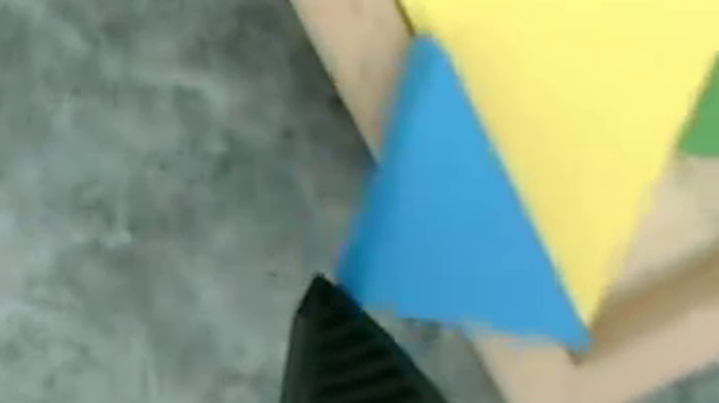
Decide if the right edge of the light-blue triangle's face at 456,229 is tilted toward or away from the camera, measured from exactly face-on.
away

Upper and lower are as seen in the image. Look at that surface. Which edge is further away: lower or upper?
lower

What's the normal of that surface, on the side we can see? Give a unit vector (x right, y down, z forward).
x=0.31, y=0.41, z=-0.86

